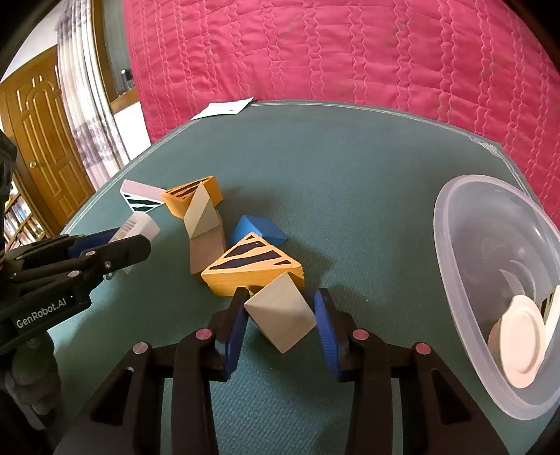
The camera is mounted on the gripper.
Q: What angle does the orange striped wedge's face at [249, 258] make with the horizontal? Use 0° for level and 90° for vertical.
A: 0°
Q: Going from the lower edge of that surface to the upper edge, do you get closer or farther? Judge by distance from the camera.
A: Farther
